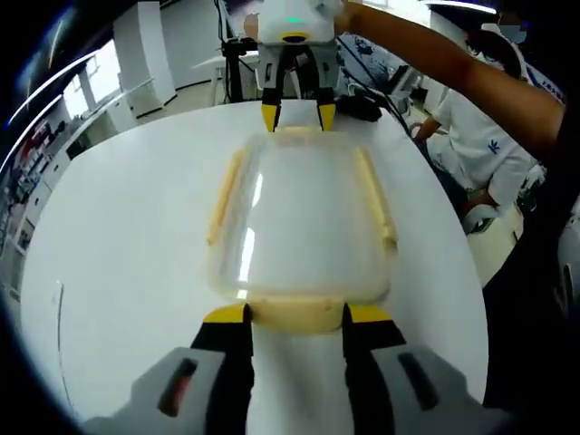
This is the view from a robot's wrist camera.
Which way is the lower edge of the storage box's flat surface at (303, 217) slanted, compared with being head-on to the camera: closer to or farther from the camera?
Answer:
Closer
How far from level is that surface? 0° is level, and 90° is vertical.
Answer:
0°
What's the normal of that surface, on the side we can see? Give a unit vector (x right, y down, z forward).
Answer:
[-0.02, -0.57, -0.82]
